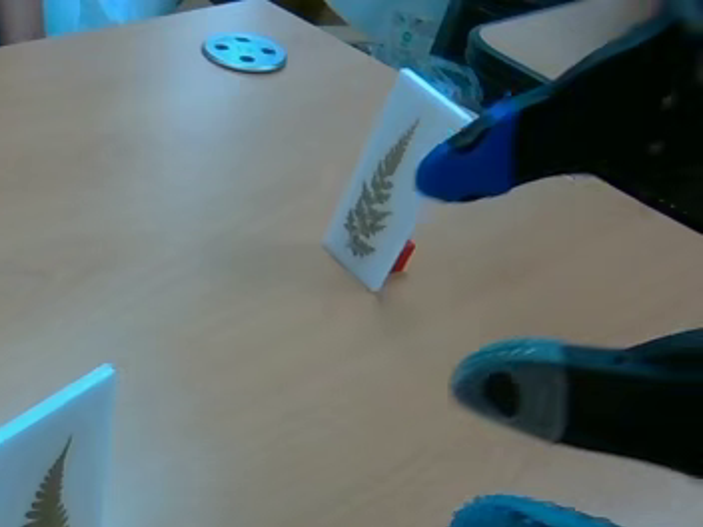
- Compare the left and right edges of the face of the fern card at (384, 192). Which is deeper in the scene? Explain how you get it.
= Normal (right, down, forward): x=-0.66, y=0.04, z=-0.75
Result: The left edge.
